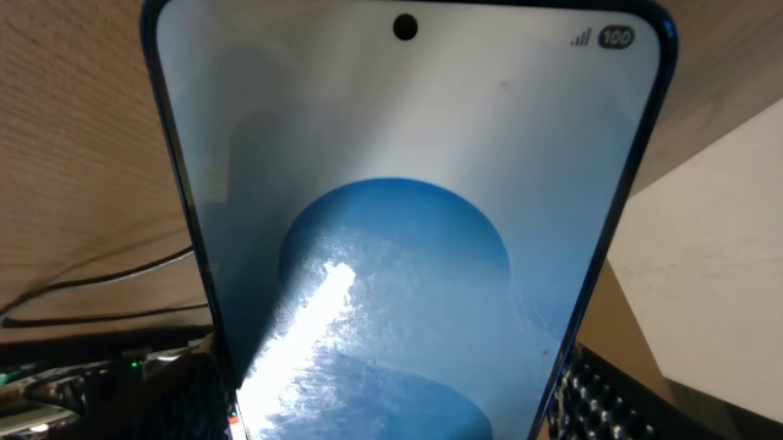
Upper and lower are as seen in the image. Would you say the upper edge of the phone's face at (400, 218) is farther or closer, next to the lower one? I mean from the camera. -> closer
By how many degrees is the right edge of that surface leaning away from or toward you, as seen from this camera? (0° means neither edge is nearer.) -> toward by 2°
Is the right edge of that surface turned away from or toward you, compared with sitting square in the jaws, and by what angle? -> toward by 3°
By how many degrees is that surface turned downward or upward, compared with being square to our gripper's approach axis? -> down by 1°
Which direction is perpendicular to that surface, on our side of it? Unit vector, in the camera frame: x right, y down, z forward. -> (-0.06, 0.45, -0.89)
